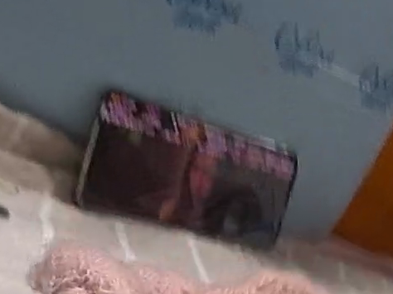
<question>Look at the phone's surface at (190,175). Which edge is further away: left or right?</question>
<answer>The right edge.</answer>
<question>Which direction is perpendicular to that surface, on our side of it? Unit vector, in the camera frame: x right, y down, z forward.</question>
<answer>[0.56, 0.06, -0.83]</answer>
